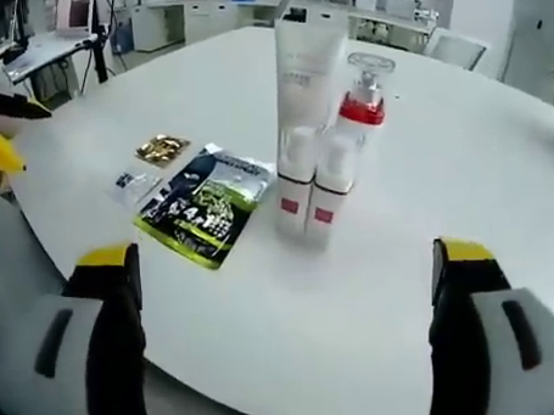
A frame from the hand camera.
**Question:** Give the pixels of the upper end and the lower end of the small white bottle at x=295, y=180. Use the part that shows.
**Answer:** x=302, y=126 and x=288, y=234

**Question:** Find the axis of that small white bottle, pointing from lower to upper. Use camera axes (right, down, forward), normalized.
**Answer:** [0.06, -0.73, -0.68]

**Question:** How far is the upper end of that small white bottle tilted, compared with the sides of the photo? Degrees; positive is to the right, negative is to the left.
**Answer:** 7

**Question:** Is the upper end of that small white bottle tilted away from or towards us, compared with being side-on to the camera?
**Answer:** towards

